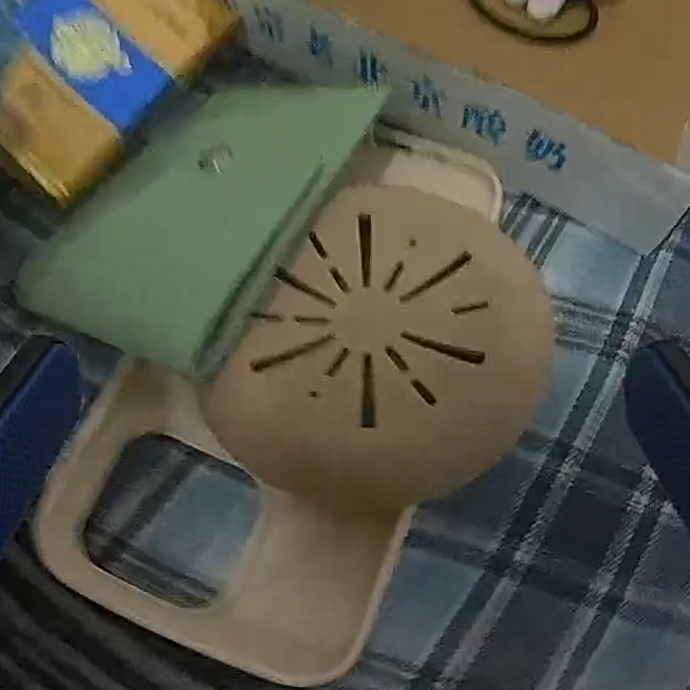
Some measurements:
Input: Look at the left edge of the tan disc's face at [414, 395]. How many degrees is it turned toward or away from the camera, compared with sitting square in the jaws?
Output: 7° away
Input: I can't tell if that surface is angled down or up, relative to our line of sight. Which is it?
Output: up
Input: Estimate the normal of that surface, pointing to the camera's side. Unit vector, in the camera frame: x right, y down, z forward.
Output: (-0.13, -0.50, -0.86)
